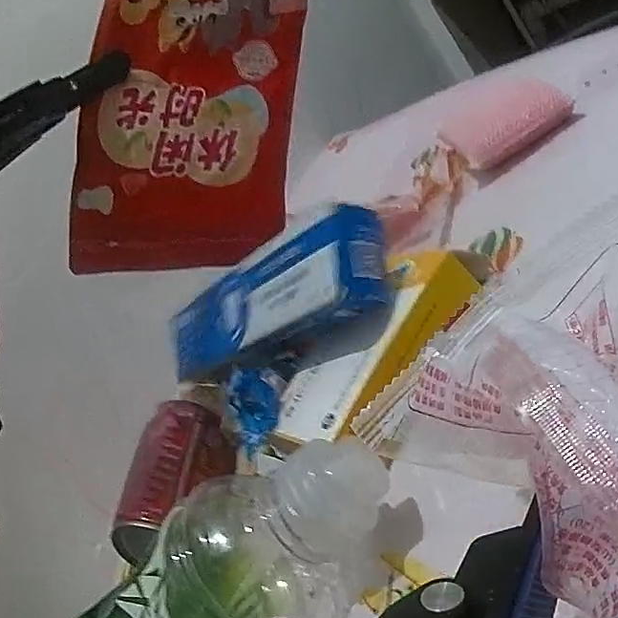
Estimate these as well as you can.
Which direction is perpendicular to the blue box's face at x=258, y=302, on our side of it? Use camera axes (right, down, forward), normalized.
[-0.79, -0.31, -0.52]
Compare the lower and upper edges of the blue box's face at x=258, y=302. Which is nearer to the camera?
The lower edge.
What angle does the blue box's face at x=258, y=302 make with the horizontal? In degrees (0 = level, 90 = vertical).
23°.
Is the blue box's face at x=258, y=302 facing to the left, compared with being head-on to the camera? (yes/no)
Yes.
